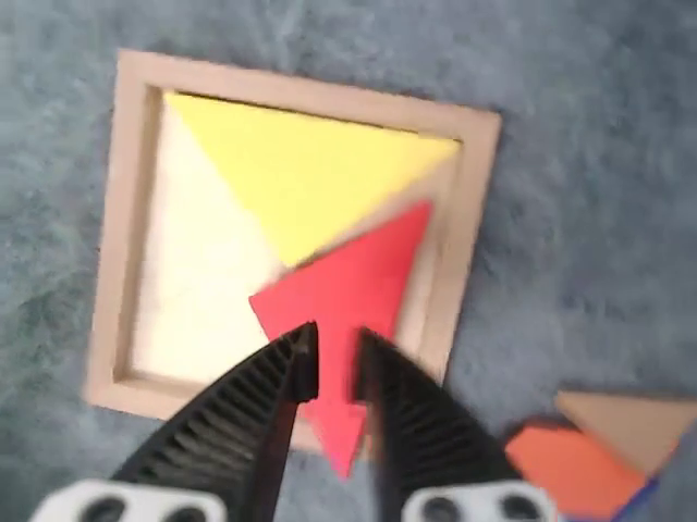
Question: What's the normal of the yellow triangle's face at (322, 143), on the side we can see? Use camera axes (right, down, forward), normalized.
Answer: [-0.10, 0.18, -0.98]

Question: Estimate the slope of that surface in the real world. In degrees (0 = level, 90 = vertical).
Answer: 3°

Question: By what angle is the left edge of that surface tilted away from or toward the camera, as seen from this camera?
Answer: 9° away from the camera

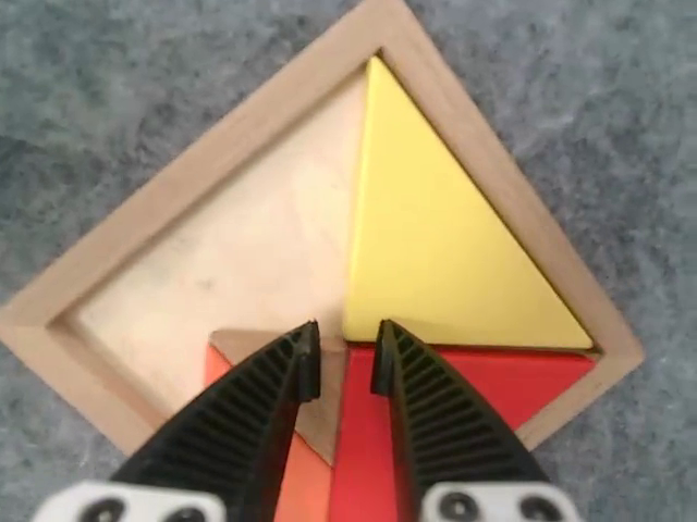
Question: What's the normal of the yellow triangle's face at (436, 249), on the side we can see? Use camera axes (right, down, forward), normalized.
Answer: [0.09, 0.18, -0.98]

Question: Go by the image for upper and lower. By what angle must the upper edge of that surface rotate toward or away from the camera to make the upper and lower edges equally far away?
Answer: turn it 9° away from the camera

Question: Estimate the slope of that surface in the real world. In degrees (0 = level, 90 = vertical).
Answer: 3°

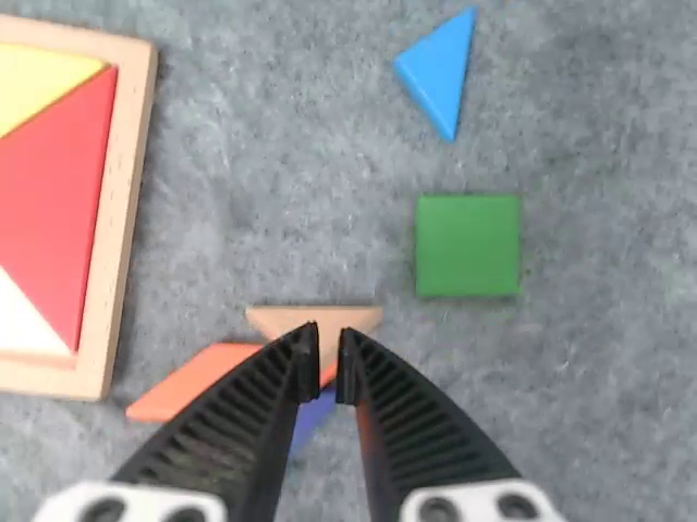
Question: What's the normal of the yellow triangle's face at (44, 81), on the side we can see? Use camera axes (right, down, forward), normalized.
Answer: [0.08, 0.00, -1.00]

